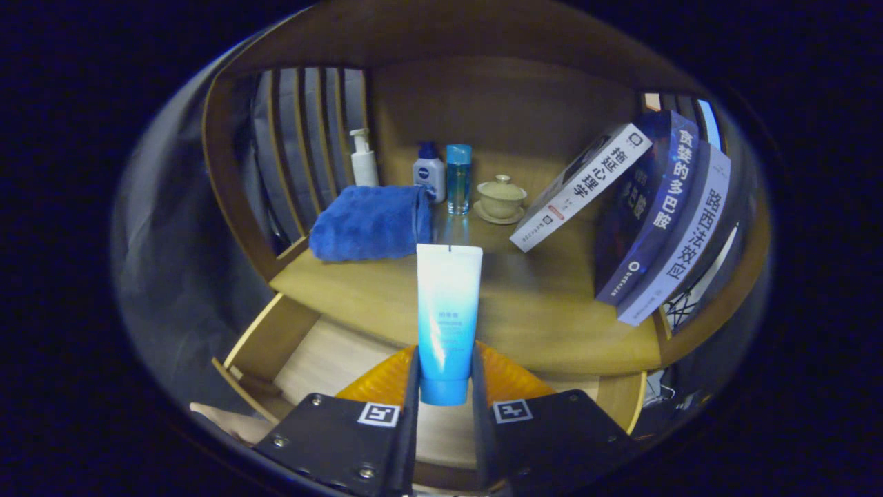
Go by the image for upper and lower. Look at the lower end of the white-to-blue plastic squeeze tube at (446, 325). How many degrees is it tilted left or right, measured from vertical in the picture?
3° left
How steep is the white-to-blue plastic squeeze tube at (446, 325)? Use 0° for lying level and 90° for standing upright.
45°
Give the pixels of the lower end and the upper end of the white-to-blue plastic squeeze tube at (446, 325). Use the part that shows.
(442, 405) and (450, 244)
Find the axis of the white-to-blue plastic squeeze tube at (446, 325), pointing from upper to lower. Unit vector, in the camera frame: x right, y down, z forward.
[-0.04, 1.00, -0.08]
